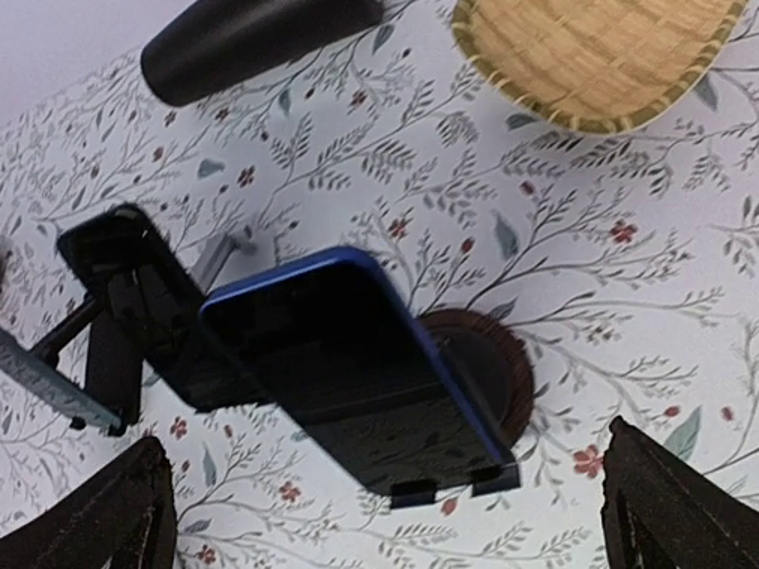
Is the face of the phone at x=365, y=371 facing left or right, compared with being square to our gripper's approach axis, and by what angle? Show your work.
Normal (right, down, forward): [-0.07, 0.65, -0.76]
Fingers: [0.00, -0.56, 0.83]
Result: left by 5°
